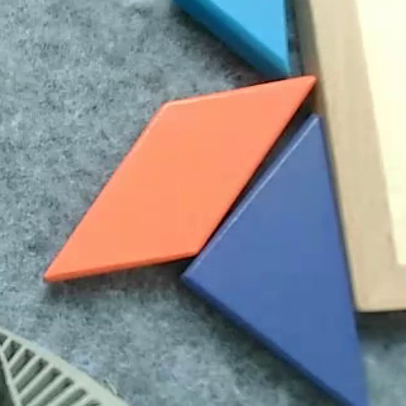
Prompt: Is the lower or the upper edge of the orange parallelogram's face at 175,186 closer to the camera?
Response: Lower

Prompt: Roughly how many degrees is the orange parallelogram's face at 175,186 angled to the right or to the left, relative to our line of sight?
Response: Right by 8°

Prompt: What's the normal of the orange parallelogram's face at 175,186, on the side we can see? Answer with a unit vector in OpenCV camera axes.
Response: [0.18, -0.20, -0.96]

